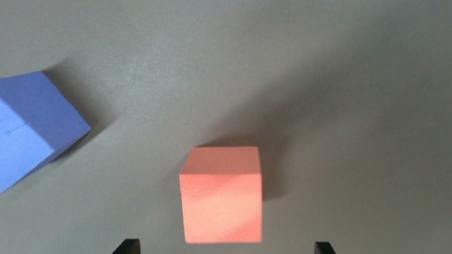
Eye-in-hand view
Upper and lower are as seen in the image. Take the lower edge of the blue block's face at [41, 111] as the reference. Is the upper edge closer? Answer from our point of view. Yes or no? No
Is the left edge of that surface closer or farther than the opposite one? Closer
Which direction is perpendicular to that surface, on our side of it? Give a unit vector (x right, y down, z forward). (0.81, -0.55, -0.21)
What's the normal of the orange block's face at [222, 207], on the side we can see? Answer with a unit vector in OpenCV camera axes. (-0.06, 0.28, -0.96)
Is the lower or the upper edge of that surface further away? Lower
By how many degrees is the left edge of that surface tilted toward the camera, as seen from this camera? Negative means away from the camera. -5
